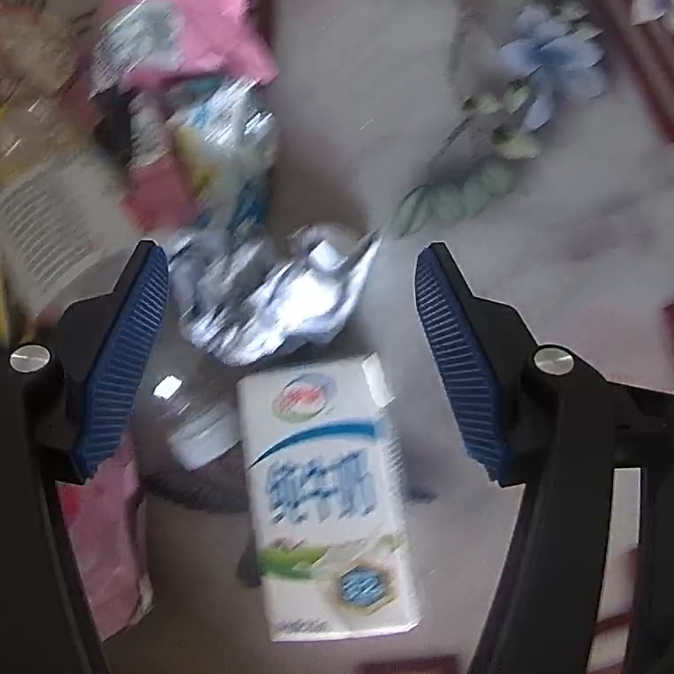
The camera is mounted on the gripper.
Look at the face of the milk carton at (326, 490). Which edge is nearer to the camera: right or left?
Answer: the right edge
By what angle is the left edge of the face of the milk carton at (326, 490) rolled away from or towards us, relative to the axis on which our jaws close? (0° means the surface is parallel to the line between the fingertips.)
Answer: 17° away from us
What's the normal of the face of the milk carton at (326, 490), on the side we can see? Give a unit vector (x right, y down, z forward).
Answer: x=-0.20, y=-0.17, z=-0.96
